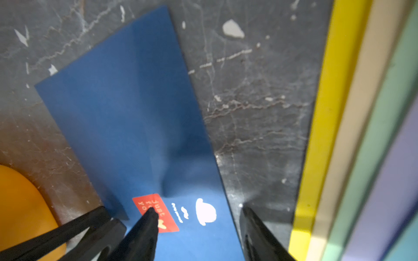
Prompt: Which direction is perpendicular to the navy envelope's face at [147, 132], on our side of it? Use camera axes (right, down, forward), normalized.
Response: x=-0.21, y=0.39, z=-0.90

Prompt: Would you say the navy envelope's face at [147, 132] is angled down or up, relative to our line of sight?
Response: Down

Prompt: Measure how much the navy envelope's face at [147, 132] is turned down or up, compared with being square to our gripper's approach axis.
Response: 3° up

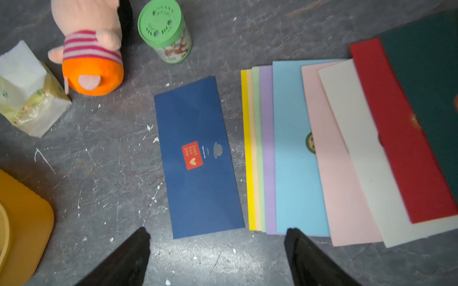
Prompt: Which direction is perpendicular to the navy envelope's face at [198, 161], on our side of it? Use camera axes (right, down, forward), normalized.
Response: x=-0.11, y=-0.12, z=-0.99

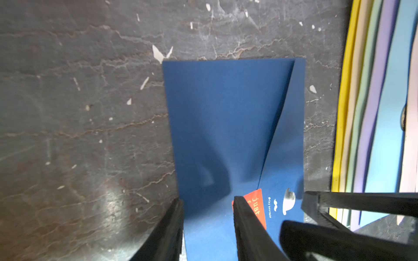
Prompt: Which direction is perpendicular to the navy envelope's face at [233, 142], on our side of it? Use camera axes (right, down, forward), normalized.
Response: x=0.31, y=0.13, z=-0.94

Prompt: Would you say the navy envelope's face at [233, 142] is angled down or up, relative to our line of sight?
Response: Down

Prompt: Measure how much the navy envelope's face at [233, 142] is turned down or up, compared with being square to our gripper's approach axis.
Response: 21° up

